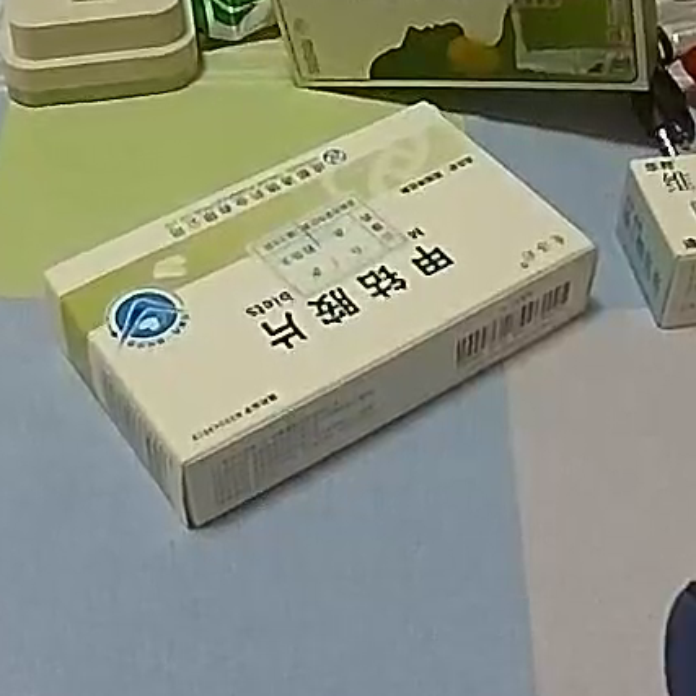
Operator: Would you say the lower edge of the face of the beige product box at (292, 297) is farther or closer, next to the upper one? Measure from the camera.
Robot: Closer
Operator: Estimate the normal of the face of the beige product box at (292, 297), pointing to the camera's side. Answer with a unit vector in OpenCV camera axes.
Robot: [0.01, -0.65, -0.76]
